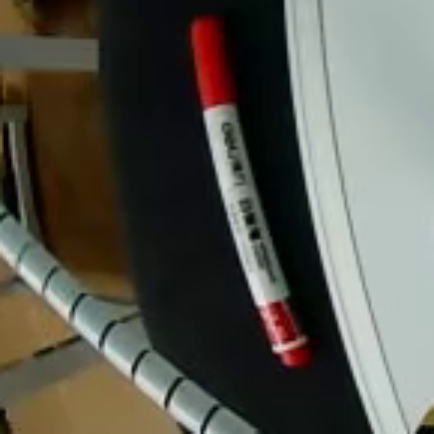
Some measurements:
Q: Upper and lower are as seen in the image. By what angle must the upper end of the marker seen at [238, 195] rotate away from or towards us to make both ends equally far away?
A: Turn it 5 deg towards us.
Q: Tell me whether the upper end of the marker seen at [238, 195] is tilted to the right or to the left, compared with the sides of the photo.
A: Left.
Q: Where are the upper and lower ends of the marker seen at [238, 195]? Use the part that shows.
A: [204, 17] and [298, 366]
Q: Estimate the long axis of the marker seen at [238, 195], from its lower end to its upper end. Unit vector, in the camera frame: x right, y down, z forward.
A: (-0.28, -0.96, 0.06)
